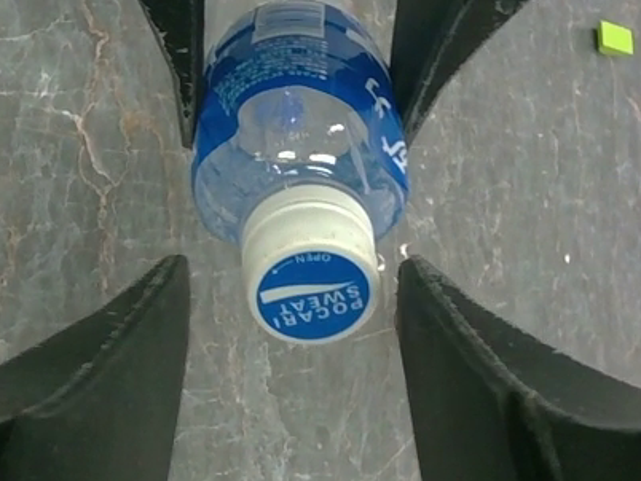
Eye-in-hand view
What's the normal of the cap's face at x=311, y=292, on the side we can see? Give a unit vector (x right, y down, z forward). (0.10, 0.51, -0.85)
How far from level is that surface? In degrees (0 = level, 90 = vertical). 44°
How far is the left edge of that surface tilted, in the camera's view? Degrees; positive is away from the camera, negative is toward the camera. -7
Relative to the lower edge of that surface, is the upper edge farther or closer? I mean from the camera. closer
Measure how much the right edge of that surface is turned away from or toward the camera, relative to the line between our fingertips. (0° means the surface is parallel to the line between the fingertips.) 5° away
